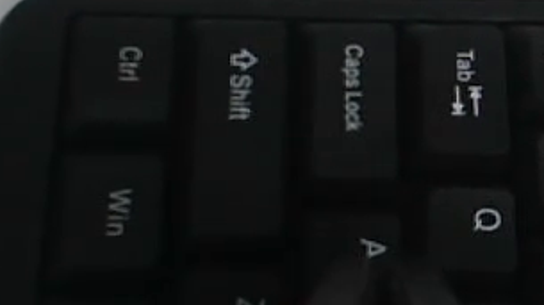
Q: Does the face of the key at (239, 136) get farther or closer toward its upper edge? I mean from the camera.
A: Farther.
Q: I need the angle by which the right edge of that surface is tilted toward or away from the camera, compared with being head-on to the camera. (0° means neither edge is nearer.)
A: 3° toward the camera.
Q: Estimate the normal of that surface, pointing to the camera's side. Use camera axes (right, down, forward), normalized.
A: x=-0.02, y=-0.29, z=-0.96
